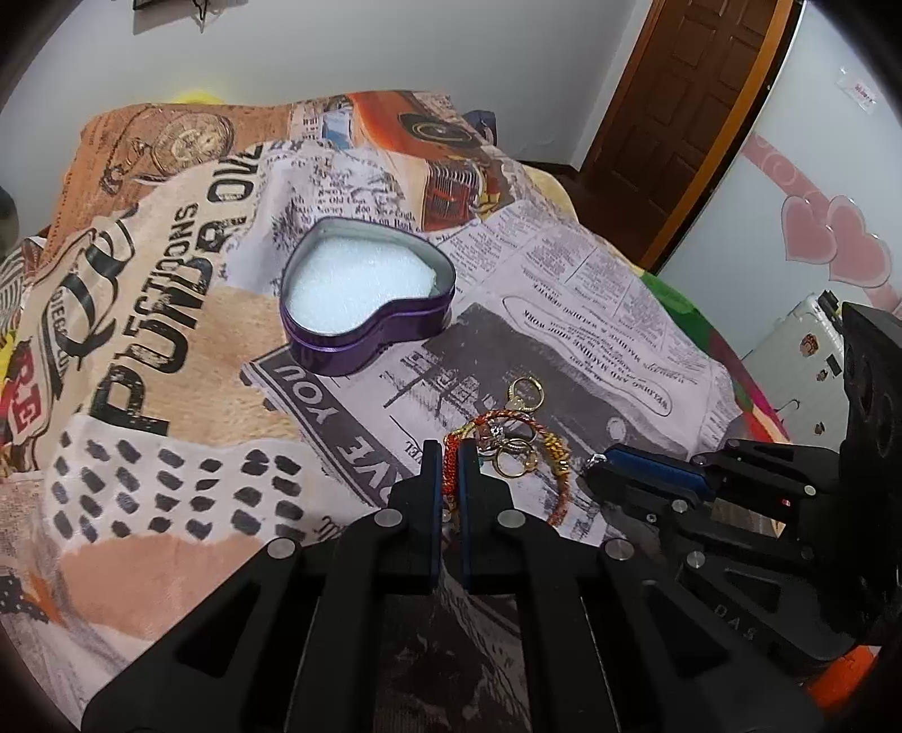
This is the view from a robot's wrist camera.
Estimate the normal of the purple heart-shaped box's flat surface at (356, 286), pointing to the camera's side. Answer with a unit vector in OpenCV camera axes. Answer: [0.18, -0.53, -0.83]
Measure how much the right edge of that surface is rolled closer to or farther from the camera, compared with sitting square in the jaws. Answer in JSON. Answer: {"direction": "farther", "degrees": 10}
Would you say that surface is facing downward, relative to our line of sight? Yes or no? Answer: No.
